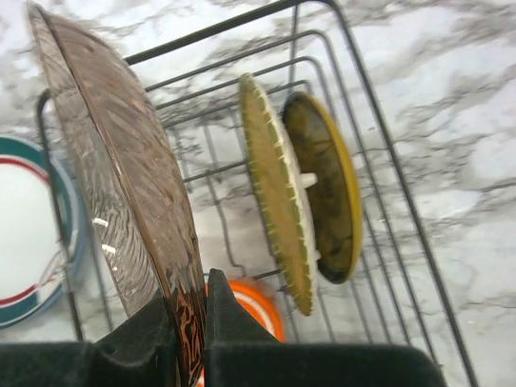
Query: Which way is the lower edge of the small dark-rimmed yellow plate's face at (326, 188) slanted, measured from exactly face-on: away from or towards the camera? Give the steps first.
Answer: Normal (right, down, forward): x=-0.96, y=0.22, z=-0.18
Result: away from the camera
